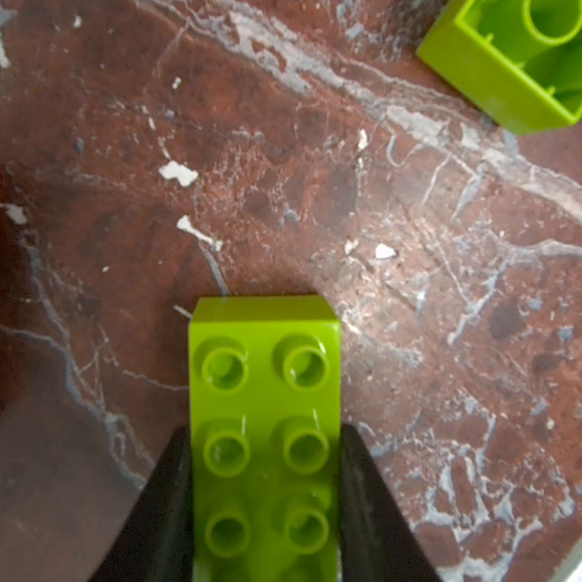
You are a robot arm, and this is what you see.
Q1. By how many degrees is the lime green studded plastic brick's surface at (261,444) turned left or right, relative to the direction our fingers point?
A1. Right by 1°

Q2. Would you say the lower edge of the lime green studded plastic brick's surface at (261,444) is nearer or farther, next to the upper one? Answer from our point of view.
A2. Farther

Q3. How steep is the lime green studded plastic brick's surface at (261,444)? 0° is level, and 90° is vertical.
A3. 4°

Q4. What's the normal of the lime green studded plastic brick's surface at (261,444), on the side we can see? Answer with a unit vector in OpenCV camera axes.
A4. x=0.09, y=0.17, z=-0.98

